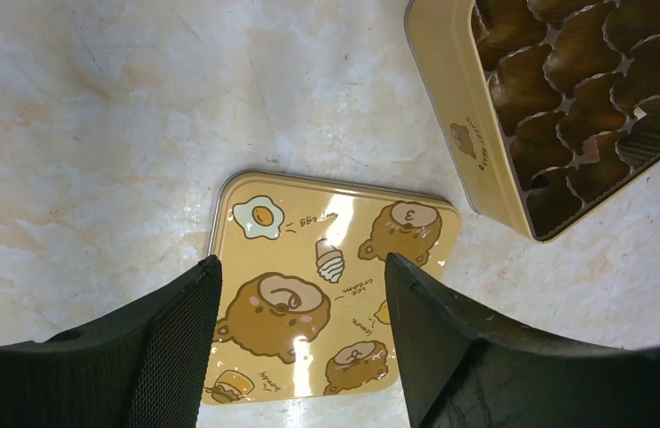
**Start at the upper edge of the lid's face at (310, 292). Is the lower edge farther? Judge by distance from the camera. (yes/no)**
Yes

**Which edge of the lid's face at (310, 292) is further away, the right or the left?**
Right

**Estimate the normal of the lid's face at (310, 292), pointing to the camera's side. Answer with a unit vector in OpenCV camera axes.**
x=0.35, y=0.38, z=-0.86

